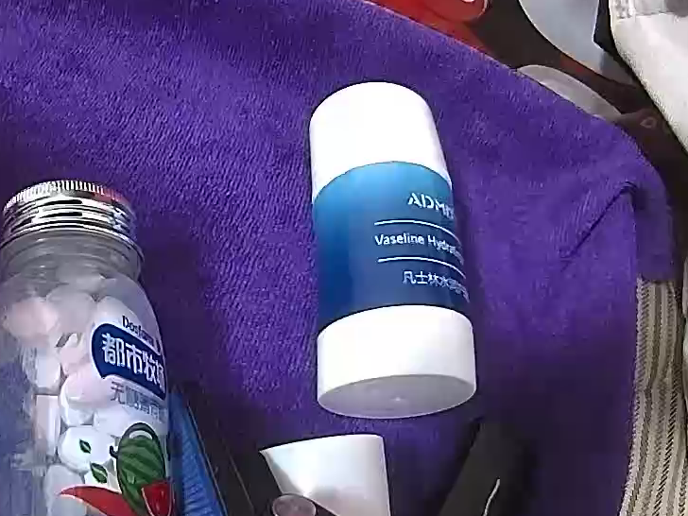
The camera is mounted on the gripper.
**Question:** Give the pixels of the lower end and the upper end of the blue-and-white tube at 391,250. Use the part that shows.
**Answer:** 397,419 and 368,81

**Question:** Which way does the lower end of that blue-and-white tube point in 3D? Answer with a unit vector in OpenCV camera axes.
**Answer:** (0.04, 0.89, -0.46)

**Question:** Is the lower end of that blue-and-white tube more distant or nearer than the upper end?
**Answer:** Nearer

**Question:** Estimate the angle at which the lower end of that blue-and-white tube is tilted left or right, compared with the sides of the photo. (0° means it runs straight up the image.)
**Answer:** Right by 5 degrees

